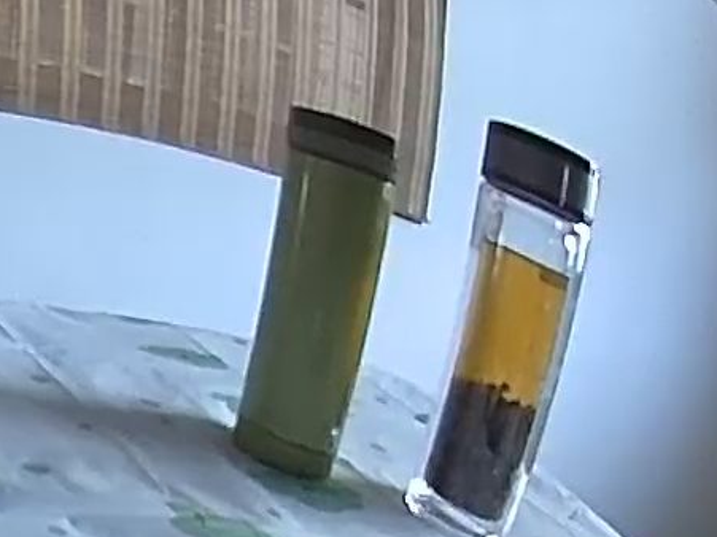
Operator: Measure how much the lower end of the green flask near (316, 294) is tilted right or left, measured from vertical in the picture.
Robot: 12 degrees left
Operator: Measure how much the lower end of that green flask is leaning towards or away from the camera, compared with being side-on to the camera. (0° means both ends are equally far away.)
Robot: 6 degrees away
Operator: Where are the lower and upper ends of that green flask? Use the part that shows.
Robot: (272, 469) and (346, 117)
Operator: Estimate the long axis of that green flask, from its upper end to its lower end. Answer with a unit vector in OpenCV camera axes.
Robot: (-0.28, 0.96, 0.05)
